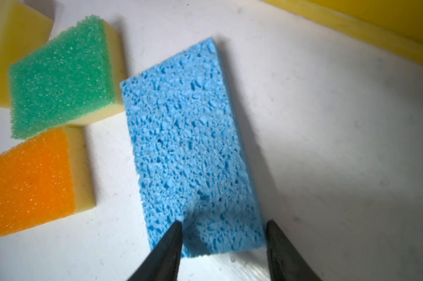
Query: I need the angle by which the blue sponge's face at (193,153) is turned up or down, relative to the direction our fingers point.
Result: up by 29°
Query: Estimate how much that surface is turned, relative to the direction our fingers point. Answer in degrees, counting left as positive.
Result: 18
